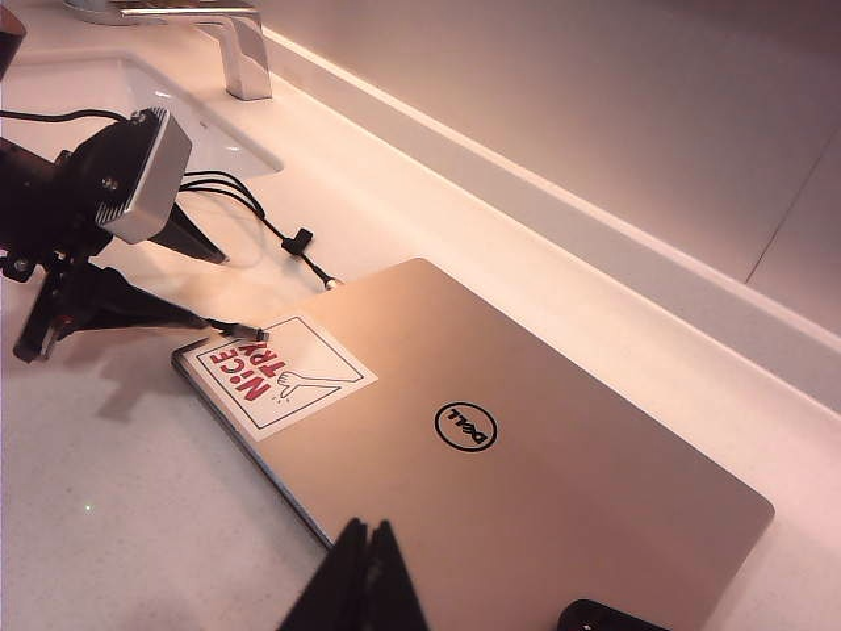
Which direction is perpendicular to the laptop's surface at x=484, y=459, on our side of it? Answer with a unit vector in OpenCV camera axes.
(0.15, -0.78, -0.61)
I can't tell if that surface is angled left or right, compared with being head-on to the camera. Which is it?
Right.
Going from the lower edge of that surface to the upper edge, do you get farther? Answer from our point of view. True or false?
True.
